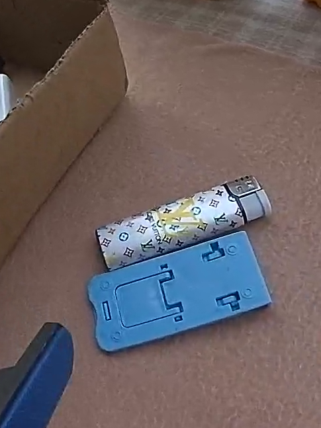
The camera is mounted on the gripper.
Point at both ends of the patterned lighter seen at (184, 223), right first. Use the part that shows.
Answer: (267, 194) and (101, 253)
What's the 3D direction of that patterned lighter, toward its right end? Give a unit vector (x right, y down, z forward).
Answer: (0.94, -0.33, 0.04)
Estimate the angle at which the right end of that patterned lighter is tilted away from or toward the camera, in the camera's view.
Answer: away by 5 degrees
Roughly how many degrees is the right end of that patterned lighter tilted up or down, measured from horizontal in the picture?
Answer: up by 20 degrees
